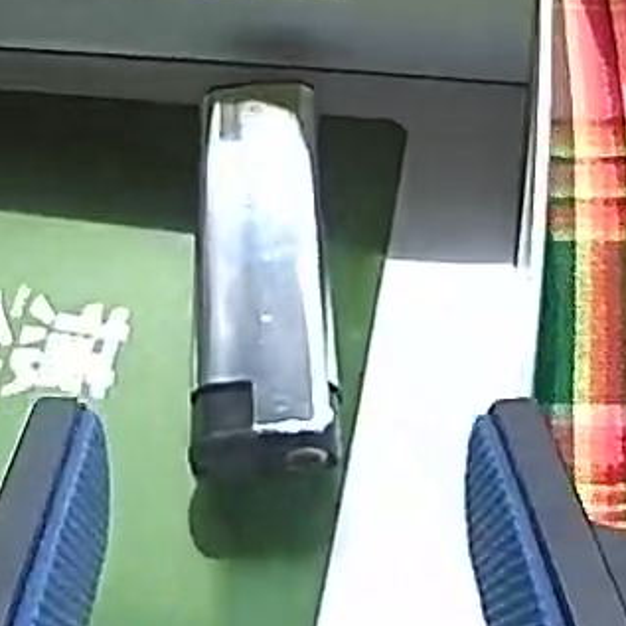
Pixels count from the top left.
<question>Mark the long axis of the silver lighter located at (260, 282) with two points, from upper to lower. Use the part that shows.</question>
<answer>(251, 84) and (270, 480)</answer>
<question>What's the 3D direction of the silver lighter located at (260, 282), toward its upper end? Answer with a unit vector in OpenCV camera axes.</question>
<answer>(-0.06, -0.82, 0.57)</answer>
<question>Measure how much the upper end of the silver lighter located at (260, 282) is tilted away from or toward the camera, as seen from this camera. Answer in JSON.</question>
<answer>{"direction": "away", "degrees": 38}</answer>
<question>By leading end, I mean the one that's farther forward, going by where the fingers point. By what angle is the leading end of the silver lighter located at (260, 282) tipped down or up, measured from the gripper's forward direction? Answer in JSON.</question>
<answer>{"direction": "up", "degrees": 31}</answer>
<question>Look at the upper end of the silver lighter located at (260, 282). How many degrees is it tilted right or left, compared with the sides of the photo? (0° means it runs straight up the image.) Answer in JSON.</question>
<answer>{"direction": "left", "degrees": 3}</answer>
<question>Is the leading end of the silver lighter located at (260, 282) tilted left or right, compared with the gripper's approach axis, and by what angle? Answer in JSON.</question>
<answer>{"direction": "left", "degrees": 3}</answer>
